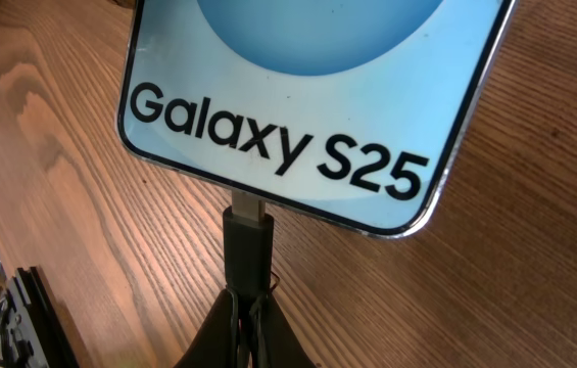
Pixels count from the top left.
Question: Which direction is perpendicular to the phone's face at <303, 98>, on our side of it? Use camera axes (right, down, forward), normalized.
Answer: [-0.18, 0.14, -0.97]

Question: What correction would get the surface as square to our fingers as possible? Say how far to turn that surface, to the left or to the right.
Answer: Turn it 18° right

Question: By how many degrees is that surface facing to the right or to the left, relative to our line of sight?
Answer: 8° left

